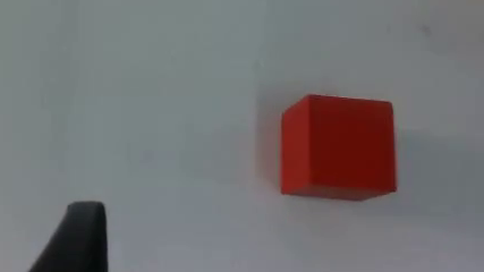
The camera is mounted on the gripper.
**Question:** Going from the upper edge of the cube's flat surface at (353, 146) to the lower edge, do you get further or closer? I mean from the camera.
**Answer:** Closer.

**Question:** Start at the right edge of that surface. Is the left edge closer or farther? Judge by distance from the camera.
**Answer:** Closer.

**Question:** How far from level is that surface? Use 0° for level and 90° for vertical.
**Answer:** 5°.

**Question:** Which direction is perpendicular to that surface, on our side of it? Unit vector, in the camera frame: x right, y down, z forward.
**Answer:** (0.19, -0.19, -0.96)

